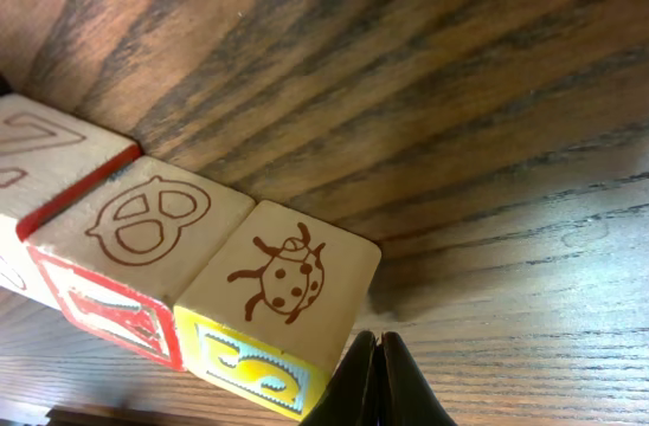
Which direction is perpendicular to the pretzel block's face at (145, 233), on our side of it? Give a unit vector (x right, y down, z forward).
(0.10, -0.64, -0.76)
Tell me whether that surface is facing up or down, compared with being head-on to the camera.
Up.
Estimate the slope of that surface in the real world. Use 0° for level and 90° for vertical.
85°.
